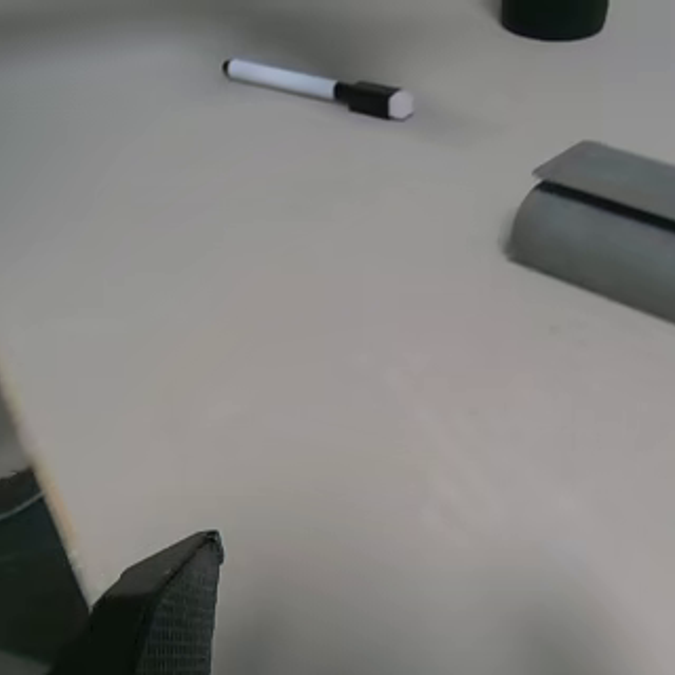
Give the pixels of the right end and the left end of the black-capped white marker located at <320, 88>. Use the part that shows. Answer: <413, 108> and <224, 67>
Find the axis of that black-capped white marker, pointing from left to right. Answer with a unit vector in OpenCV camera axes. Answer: [0.79, 0.29, -0.54]
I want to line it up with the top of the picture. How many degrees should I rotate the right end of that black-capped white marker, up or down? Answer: Turn it up by 12 degrees.
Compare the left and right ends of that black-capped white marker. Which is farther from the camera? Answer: Left.
